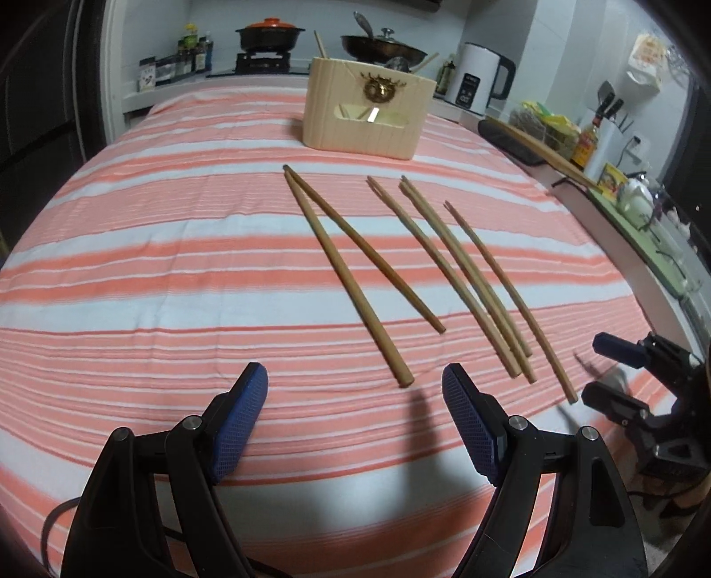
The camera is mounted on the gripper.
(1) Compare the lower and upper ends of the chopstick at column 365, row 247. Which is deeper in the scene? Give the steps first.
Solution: Ends: lower column 443, row 332; upper column 283, row 166
Axis, upper to lower (right, down, forward): (0.56, 0.68, -0.46)
Result: The upper end.
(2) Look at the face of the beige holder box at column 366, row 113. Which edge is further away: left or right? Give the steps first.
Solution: Normal (right, down, forward): (0.17, 0.76, -0.63)
Result: The right edge.
